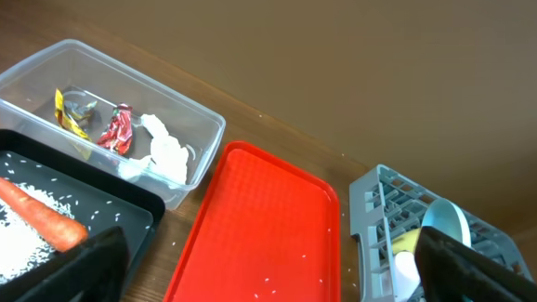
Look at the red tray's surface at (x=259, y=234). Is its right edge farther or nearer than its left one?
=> farther
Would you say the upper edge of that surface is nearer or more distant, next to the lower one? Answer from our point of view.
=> more distant
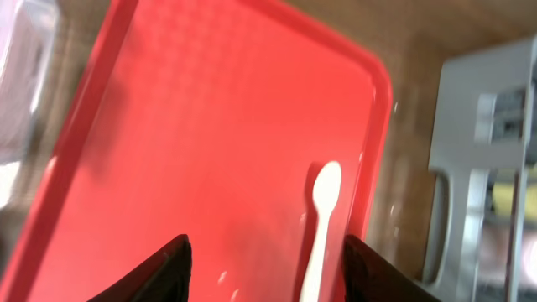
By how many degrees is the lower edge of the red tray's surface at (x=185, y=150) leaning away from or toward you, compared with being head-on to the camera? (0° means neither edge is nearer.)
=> toward me by 3°
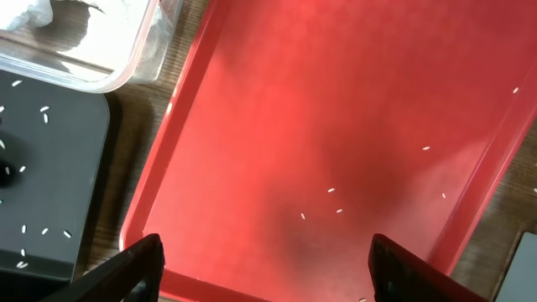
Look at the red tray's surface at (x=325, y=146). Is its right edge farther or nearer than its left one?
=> farther
